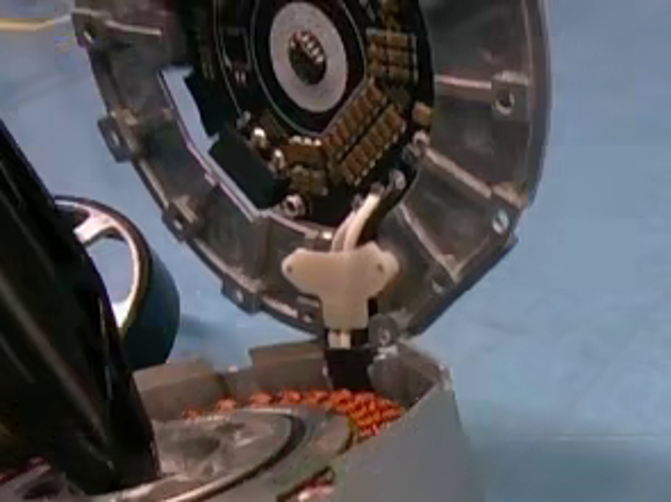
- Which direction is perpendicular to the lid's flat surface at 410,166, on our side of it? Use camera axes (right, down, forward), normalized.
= x=-0.52, y=0.17, z=-0.84
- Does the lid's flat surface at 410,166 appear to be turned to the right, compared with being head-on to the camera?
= No.
